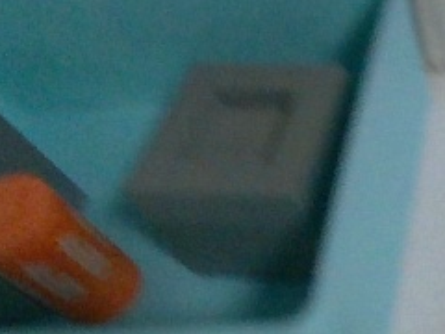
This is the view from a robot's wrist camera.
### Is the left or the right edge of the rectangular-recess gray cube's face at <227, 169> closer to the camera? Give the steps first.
Normal (right, down, forward): (-0.40, -0.64, -0.65)
Result: right

